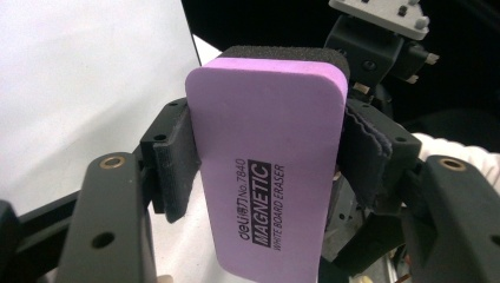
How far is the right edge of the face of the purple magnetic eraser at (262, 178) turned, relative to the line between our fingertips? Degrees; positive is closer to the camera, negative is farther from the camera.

20

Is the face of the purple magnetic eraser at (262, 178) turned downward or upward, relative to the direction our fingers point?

down

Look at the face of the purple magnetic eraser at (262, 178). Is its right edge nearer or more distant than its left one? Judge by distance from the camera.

nearer

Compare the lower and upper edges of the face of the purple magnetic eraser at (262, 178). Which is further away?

lower

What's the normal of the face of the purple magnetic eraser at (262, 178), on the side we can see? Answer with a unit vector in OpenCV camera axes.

x=-0.35, y=0.42, z=-0.84

